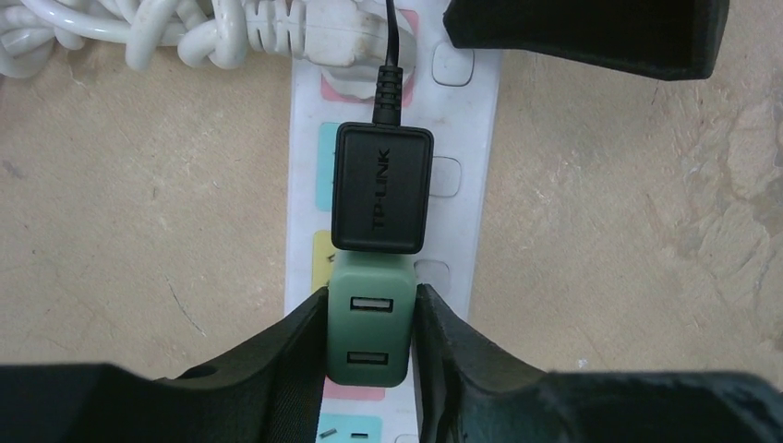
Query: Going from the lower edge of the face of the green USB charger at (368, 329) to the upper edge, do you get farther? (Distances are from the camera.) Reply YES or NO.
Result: NO
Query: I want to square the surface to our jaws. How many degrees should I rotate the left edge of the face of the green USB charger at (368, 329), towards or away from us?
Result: Turn it away from us by 3 degrees.
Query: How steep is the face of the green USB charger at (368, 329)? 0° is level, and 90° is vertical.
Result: 2 degrees.
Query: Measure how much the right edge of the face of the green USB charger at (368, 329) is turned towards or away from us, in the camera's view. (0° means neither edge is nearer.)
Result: 0 degrees.
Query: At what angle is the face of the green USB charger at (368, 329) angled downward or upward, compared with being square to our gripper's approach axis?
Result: Up by 35 degrees.
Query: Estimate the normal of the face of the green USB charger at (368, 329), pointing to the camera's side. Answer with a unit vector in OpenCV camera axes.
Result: (0.04, 0.23, -0.97)
